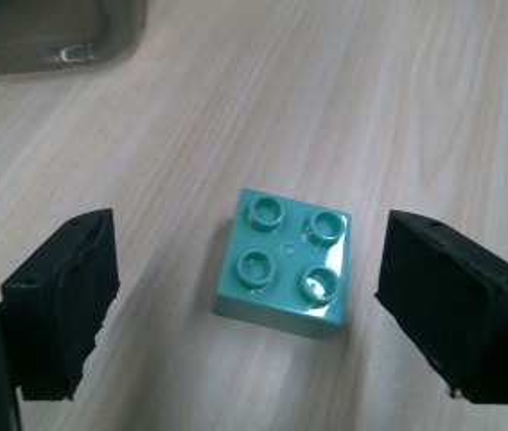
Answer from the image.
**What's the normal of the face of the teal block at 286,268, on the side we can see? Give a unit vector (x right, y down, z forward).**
x=0.16, y=-0.47, z=-0.87

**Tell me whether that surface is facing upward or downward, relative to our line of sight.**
Up.

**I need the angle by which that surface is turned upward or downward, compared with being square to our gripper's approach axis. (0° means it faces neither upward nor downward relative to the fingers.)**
Up by 45°.

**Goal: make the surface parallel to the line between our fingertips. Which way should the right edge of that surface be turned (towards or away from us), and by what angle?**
Turn it towards us by 4°.

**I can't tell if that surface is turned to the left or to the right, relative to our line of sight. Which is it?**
Right.

